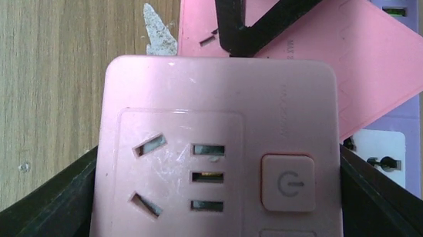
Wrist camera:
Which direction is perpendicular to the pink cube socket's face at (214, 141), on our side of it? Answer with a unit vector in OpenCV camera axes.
[-0.06, 0.01, -1.00]
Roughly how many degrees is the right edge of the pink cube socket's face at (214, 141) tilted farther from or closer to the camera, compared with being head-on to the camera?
Closer to the camera by 3 degrees.
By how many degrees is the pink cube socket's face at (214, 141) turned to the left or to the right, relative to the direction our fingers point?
To the left by 3 degrees.
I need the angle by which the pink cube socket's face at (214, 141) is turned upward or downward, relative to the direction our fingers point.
Upward by 38 degrees.
